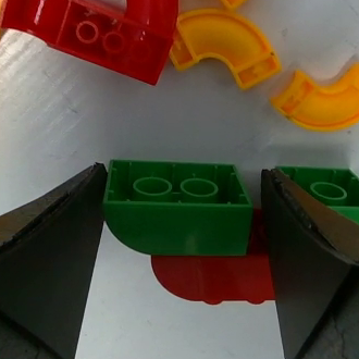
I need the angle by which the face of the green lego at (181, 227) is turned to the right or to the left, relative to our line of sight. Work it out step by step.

Normal (right, down, forward): (0.04, 0.45, -0.89)
Result: Right by 3°.

